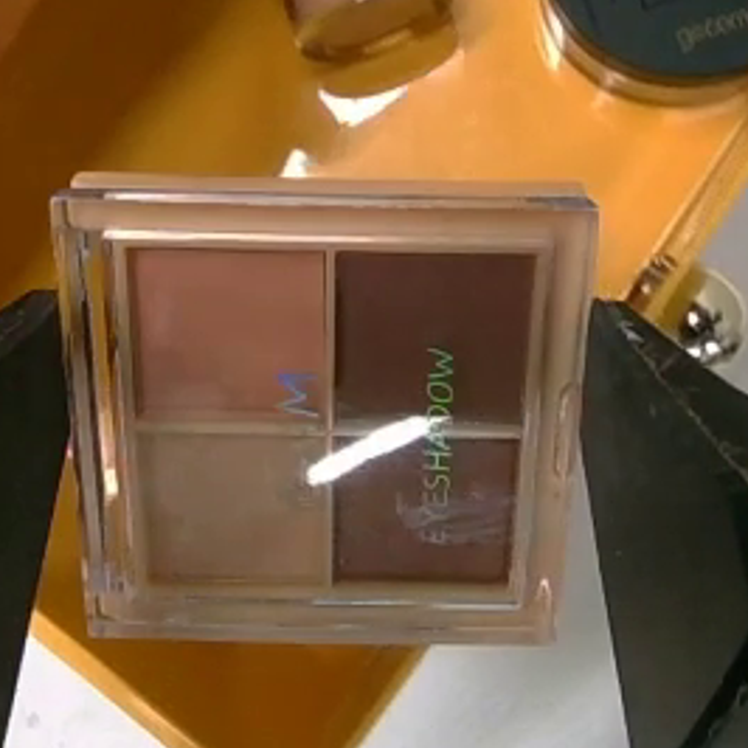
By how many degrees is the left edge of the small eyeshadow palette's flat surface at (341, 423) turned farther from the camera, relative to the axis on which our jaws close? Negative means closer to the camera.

0

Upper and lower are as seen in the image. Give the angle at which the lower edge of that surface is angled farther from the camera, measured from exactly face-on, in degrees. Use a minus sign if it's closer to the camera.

28

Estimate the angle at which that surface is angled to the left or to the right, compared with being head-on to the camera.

2 degrees left.

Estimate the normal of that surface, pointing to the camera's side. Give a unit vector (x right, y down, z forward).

(0.00, 0.43, -0.90)

